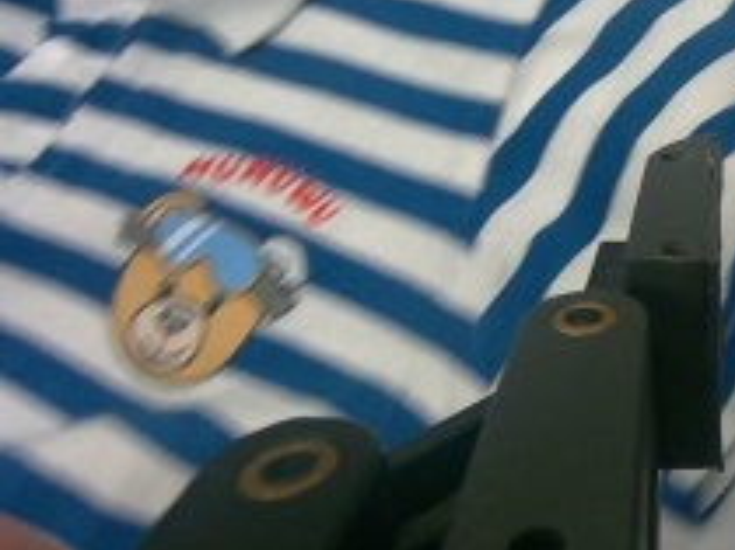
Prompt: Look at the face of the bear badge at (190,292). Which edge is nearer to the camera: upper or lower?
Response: Lower

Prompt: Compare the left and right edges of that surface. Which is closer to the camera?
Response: Right

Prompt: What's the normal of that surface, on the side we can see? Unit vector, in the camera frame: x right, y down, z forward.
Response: [-0.51, -0.38, -0.78]

